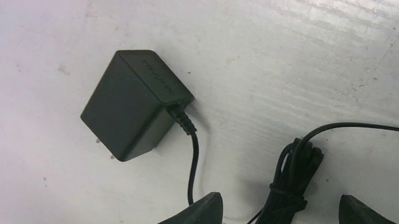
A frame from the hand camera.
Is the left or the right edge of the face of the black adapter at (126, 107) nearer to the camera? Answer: Right
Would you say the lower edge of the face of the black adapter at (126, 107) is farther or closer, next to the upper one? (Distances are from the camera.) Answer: Farther
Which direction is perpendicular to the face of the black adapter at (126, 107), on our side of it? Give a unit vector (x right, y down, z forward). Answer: (-0.55, 0.20, -0.81)
